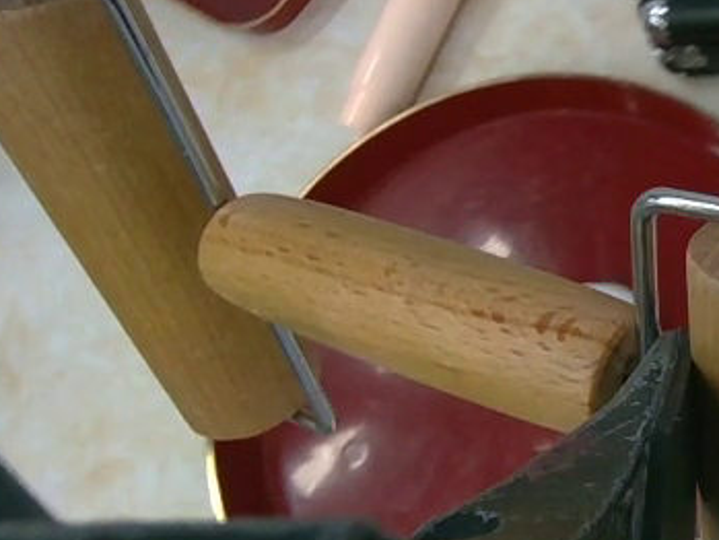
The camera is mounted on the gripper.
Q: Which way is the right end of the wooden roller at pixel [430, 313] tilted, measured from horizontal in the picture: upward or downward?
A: down
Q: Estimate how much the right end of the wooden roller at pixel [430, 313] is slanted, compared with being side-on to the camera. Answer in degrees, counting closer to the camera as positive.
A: 40
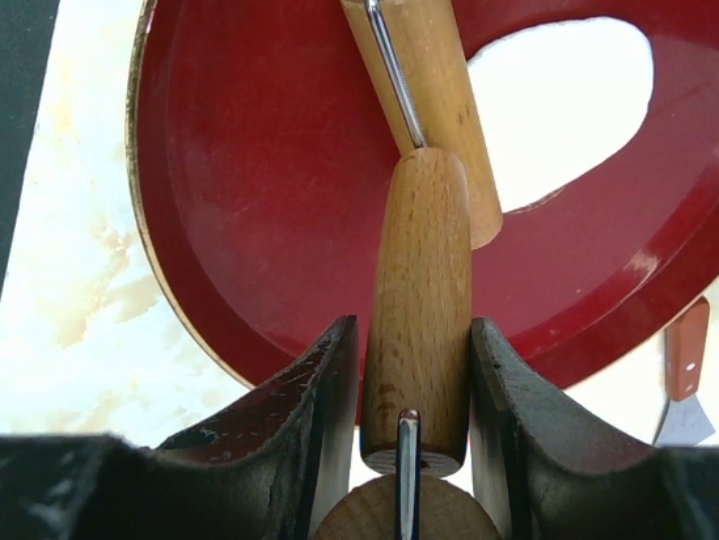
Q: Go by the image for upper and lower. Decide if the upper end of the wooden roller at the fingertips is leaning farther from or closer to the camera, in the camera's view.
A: farther
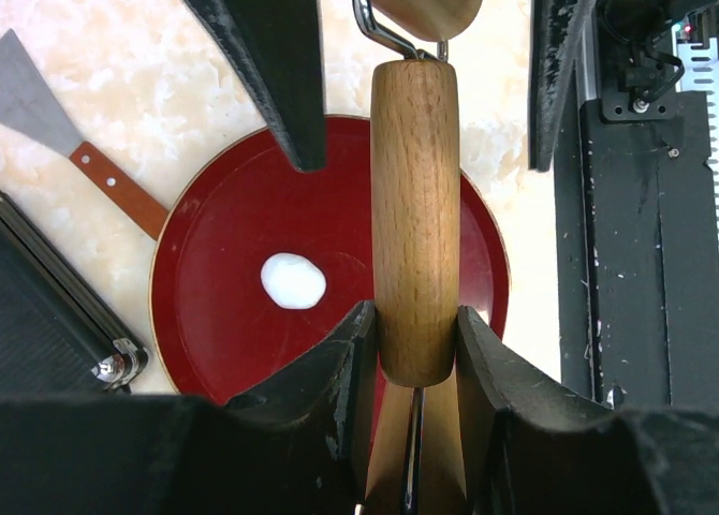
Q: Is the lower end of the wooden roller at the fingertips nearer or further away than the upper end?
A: further away
